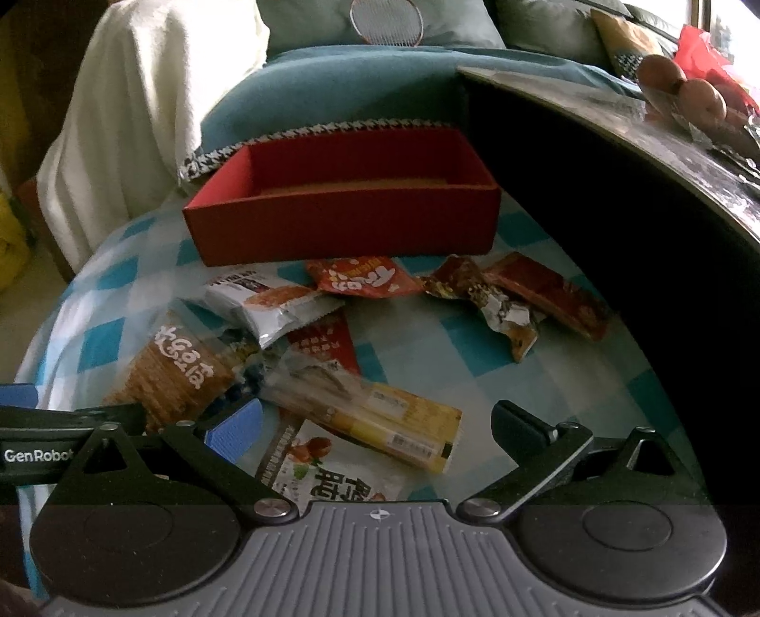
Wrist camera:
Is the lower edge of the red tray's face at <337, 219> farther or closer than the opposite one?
farther
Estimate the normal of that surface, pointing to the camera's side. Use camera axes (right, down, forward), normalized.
(0.03, 0.69, -0.72)
